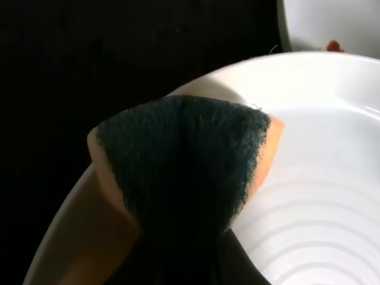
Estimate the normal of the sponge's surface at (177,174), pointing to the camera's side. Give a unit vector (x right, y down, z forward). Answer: x=-0.04, y=-0.18, z=-0.98
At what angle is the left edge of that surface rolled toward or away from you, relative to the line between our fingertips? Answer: Away from me by 4°.
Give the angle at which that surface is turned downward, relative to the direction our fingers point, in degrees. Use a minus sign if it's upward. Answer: -41
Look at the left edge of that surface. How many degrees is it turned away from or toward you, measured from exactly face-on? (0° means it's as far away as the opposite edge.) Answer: Away from me by 5°.
